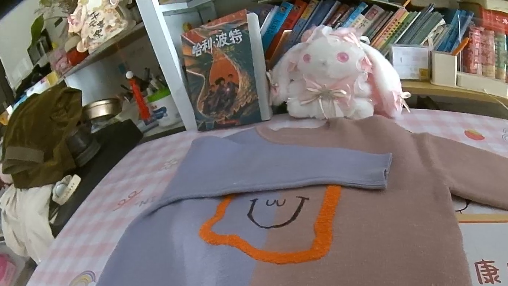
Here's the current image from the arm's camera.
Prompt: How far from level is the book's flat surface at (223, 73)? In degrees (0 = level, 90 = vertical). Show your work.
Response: Normal (right, down, forward): x=-0.52, y=0.24, z=-0.82
Up: x=-0.28, y=-0.87, z=-0.40
Result: 75°

